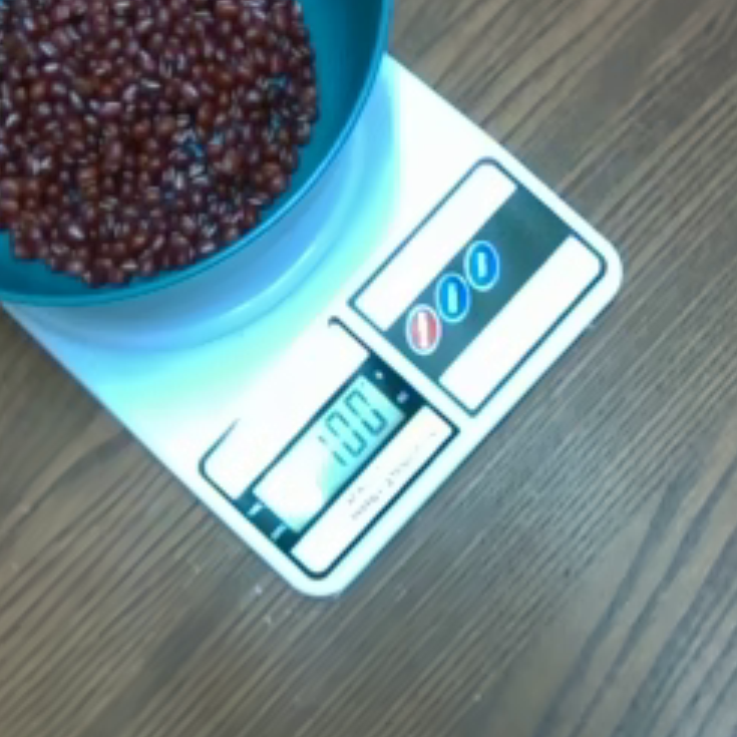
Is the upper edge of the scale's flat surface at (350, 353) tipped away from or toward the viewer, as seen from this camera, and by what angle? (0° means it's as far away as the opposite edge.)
Away from the viewer by 7°
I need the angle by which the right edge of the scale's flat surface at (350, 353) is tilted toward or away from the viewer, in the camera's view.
0°
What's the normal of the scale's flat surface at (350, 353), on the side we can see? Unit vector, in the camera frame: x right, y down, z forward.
[0.02, -0.11, -0.99]
